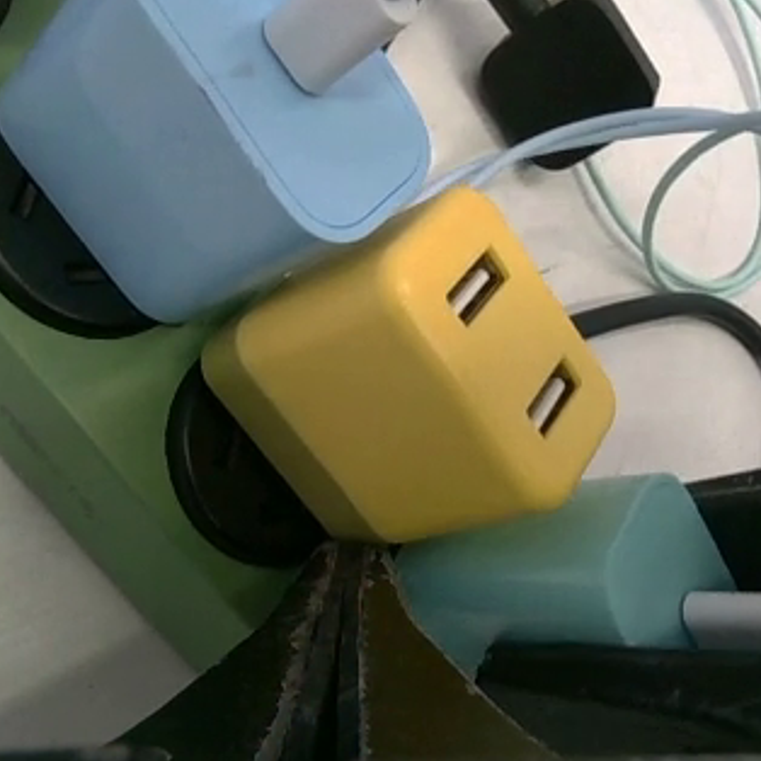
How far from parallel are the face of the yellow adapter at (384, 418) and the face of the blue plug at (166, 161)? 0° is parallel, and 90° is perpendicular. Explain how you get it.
Normal (right, down, forward): (-0.43, 0.56, -0.70)
Other normal: (-0.50, 0.58, -0.65)
Result: 5 degrees

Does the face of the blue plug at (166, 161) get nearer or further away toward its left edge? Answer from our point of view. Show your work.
Normal (right, down, forward): (-0.50, 0.58, -0.65)
Result: Further away

